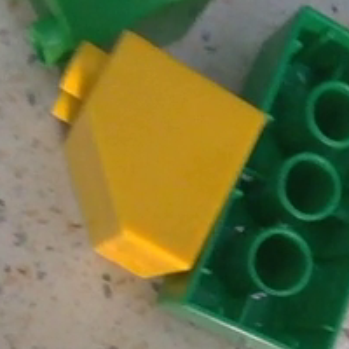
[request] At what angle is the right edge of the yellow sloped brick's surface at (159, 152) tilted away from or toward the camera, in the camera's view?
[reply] 13 degrees away from the camera
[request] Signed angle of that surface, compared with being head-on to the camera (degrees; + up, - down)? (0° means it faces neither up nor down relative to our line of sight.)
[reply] 13
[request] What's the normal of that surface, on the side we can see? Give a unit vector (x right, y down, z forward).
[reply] (0.25, -0.19, -0.95)
